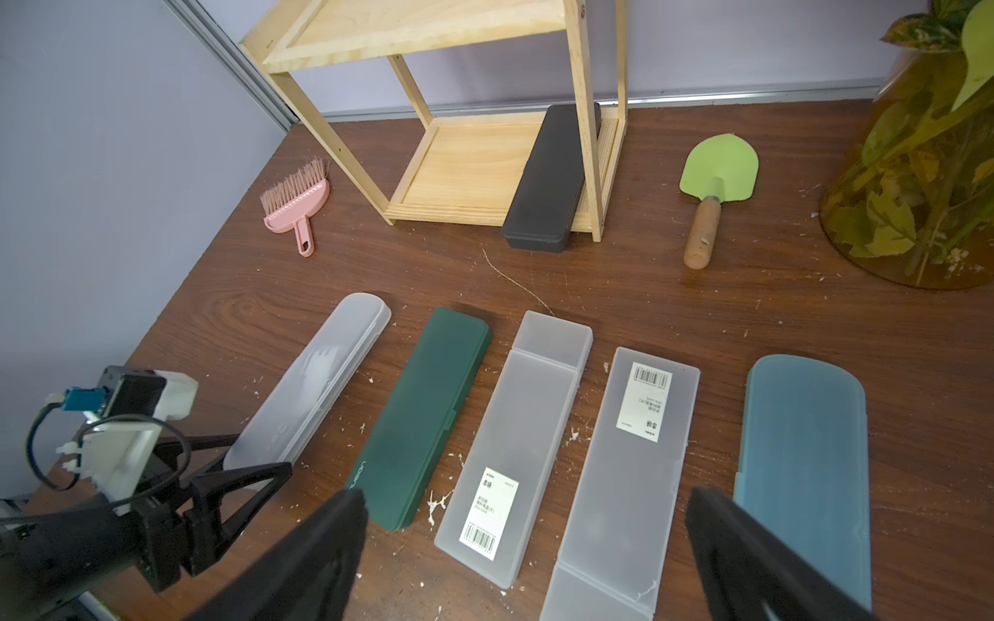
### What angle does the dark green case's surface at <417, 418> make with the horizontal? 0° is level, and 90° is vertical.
1°

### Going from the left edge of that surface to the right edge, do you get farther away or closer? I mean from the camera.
closer

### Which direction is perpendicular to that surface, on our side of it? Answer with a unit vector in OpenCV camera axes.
[-0.29, -0.47, -0.83]

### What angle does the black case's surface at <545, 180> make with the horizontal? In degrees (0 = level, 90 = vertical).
1°

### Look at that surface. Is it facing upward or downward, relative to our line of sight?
up

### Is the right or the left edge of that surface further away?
left

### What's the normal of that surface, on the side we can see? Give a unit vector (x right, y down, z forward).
[-0.30, -0.47, -0.83]

